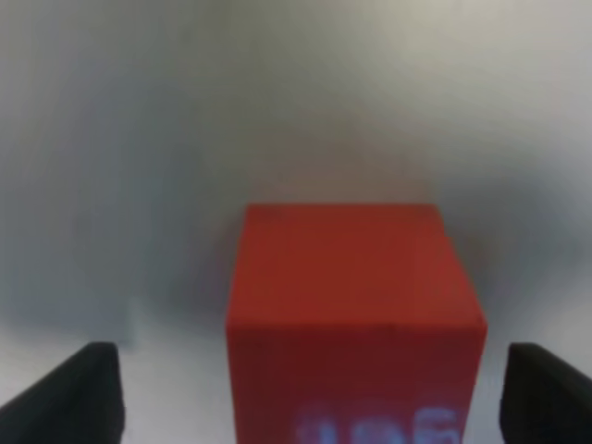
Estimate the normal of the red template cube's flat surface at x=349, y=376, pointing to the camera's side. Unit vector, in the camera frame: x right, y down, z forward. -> (-0.01, 0.45, -0.89)
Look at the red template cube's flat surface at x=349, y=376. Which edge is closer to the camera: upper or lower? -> The upper edge
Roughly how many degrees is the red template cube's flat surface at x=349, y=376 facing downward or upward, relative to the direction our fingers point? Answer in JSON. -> {"direction": "down", "degrees": 4}
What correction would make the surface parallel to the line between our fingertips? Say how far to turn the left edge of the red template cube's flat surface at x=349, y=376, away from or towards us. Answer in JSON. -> {"turn": "none", "degrees": 0}
